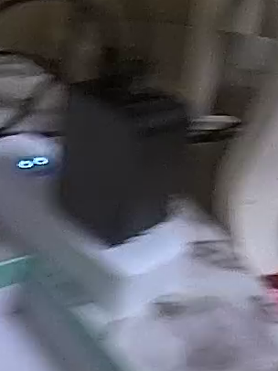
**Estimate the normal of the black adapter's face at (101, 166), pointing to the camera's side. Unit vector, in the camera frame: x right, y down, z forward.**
[-0.62, 0.32, -0.72]

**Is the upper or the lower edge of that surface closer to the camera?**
The upper edge.

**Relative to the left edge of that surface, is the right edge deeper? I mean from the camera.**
No.

